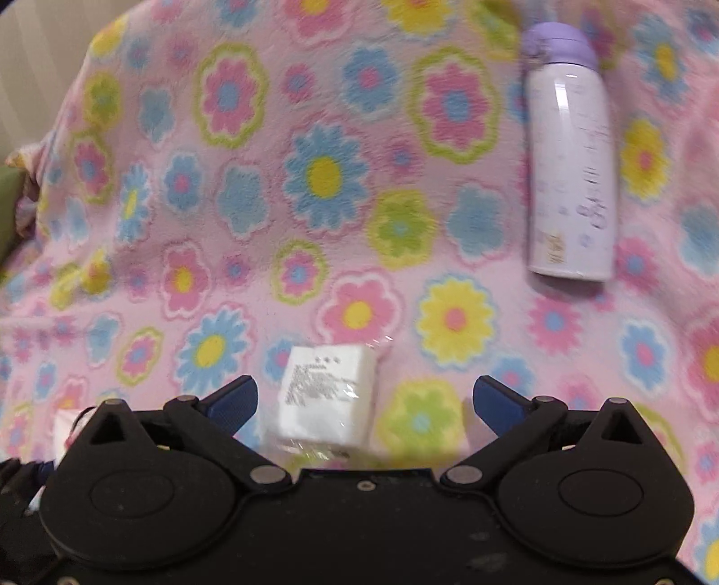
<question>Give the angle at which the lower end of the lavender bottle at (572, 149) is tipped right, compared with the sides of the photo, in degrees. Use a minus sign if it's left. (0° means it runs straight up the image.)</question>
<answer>5</answer>
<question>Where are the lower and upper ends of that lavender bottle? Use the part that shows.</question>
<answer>(572, 279) and (550, 21)</answer>
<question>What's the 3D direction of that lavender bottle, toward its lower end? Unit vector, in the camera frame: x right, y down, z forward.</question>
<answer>(-0.06, 0.99, 0.08)</answer>
